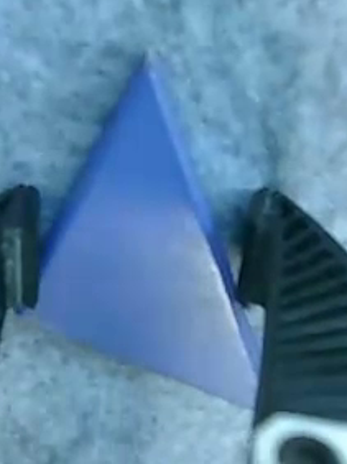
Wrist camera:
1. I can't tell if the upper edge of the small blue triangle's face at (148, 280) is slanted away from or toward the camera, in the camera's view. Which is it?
Toward the camera.
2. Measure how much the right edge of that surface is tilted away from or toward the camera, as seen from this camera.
Toward the camera by 3°.
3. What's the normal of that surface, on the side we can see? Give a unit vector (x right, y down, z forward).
(-0.01, 0.51, -0.86)
